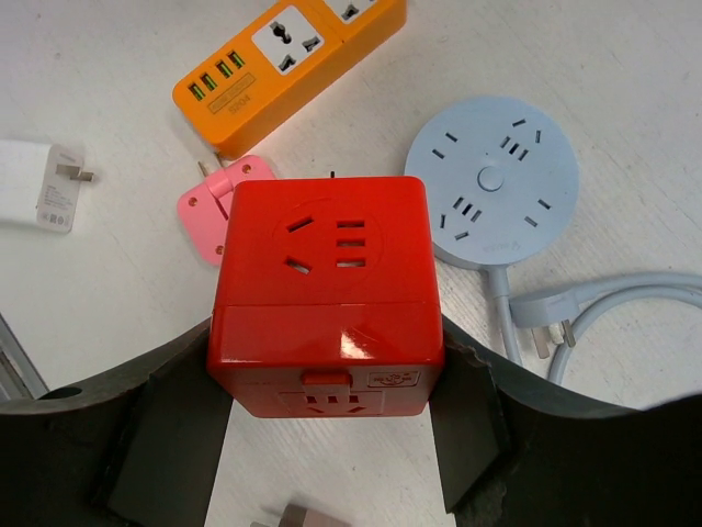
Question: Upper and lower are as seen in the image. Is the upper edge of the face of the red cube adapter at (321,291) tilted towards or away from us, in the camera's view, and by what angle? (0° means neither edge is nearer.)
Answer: away from us by 27°

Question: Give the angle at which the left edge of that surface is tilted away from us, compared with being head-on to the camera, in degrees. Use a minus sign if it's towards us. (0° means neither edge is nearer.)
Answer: 5

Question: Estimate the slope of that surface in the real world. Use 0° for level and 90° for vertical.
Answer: 24°

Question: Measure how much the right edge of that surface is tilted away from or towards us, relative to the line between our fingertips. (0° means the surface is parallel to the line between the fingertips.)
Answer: towards us by 1°

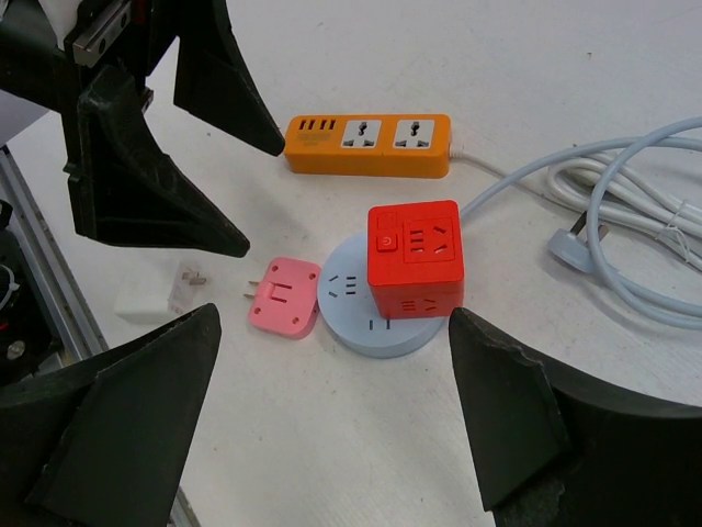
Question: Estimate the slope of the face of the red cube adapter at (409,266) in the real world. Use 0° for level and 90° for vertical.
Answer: 1°

